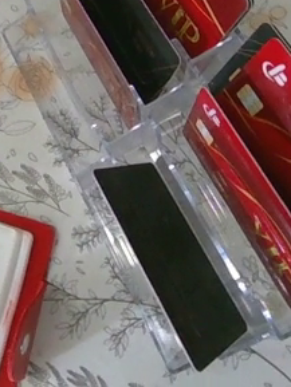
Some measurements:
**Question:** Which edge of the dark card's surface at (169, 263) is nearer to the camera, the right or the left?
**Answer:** The left edge.

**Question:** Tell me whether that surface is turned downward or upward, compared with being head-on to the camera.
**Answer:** Upward.

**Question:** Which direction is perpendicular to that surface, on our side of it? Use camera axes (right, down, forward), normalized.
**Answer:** x=0.74, y=-0.48, z=-0.48

